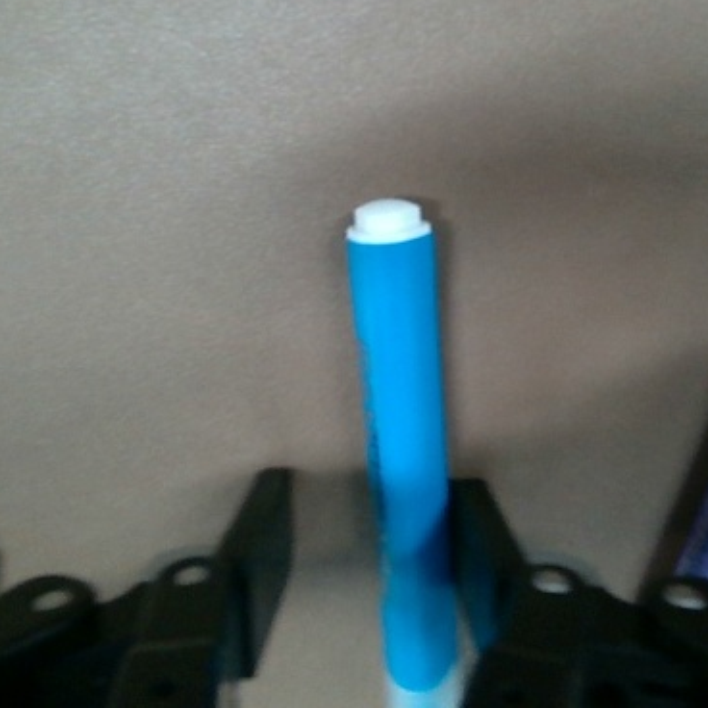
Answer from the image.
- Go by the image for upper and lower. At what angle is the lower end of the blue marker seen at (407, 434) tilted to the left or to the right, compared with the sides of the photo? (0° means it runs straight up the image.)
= right by 6 degrees
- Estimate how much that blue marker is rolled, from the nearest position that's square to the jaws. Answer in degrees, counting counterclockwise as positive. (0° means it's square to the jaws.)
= 4
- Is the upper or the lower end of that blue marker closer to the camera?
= upper
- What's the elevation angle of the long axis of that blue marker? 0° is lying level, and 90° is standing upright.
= 1 degree
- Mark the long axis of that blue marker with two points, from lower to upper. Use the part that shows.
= (434, 706) and (384, 199)
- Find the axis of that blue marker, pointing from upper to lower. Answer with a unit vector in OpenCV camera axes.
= [0.11, 0.93, 0.34]
